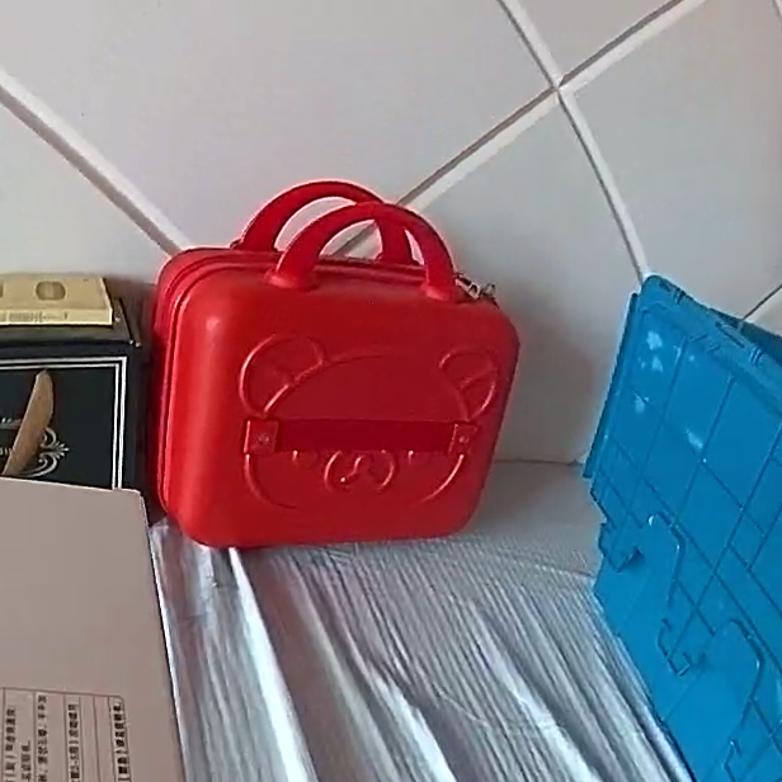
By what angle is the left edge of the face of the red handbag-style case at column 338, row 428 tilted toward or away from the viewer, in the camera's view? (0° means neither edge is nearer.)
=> 27° toward the viewer
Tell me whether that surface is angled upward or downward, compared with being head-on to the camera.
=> downward
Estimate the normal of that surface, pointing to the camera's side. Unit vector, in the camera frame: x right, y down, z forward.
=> x=0.45, y=0.41, z=-0.79
